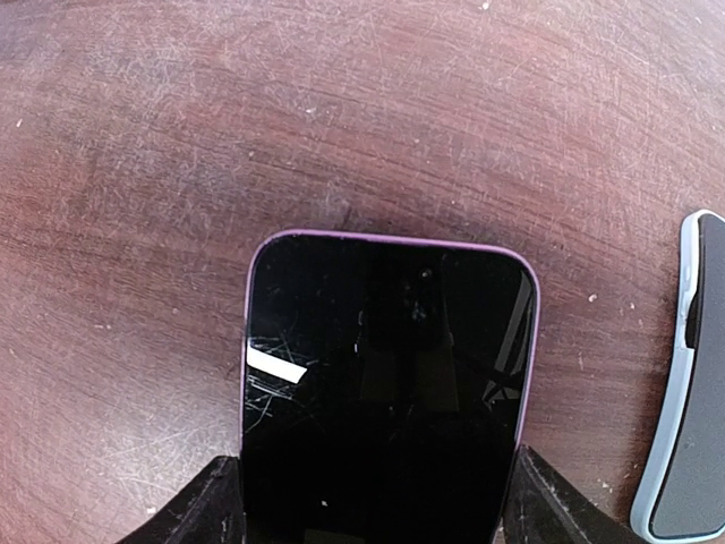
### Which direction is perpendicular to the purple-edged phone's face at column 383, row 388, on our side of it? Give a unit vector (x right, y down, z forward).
(-0.04, -0.15, -0.99)

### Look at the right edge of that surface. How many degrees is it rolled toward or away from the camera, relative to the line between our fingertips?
0°

